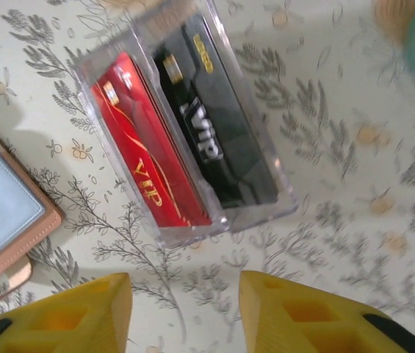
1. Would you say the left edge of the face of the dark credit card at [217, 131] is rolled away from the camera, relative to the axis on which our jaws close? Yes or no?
yes
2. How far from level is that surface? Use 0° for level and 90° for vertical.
31 degrees
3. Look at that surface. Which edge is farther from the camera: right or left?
the left edge
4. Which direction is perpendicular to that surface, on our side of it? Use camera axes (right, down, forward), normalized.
[-0.41, 0.37, -0.84]
